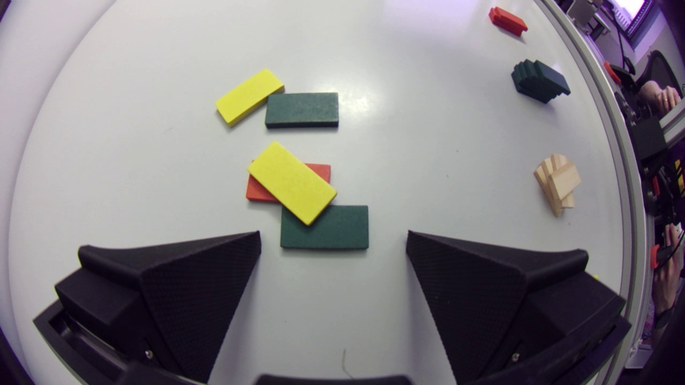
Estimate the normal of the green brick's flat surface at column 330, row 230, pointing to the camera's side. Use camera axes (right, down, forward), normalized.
[0.08, -0.26, -0.96]

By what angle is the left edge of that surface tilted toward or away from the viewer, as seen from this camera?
2° toward the viewer.

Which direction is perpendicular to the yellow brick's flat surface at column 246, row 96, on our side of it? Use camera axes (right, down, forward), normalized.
[0.09, -0.24, -0.97]

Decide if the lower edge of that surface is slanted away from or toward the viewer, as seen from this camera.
Toward the viewer.

